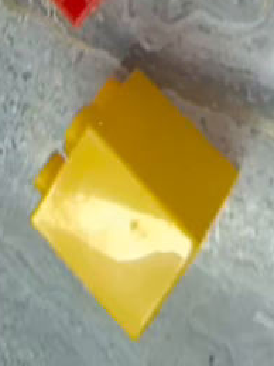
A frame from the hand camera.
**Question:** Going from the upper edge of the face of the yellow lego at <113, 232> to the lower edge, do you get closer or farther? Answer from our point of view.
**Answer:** Farther.

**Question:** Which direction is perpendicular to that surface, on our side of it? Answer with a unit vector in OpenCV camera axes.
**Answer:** (-0.42, 0.45, -0.79)

